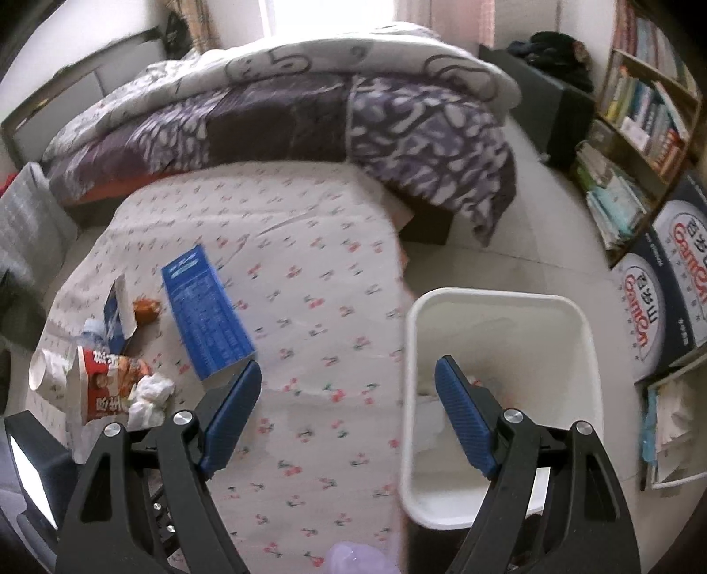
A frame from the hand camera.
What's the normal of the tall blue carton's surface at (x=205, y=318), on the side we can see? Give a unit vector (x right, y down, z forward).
x=-0.01, y=-0.54, z=-0.84
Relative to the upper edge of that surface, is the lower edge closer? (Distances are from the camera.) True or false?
True
